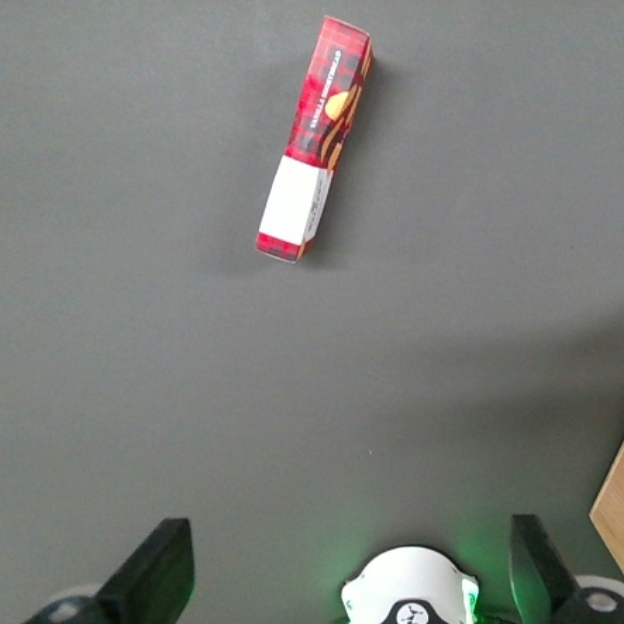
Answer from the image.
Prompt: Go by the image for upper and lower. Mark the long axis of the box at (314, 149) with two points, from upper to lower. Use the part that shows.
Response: (354, 27) and (278, 258)

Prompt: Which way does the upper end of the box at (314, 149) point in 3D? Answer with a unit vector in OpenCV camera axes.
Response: [0.32, -0.90, -0.29]

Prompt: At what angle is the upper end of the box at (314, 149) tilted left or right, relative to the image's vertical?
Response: 18 degrees right

